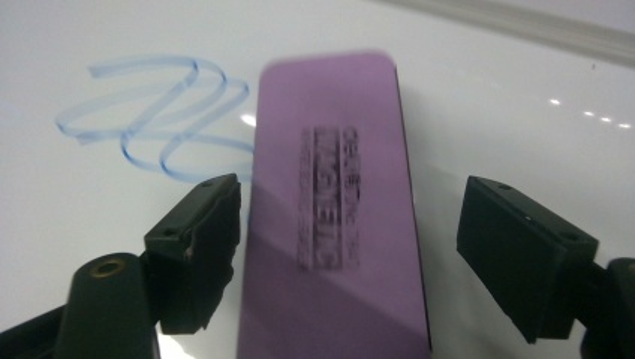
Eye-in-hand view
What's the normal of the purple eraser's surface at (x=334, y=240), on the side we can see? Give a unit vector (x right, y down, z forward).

(-0.13, -0.38, -0.91)

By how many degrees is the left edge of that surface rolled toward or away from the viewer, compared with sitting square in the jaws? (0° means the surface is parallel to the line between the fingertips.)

8 deg away

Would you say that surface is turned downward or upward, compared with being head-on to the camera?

up

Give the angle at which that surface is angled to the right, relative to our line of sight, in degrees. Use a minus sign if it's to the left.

-5

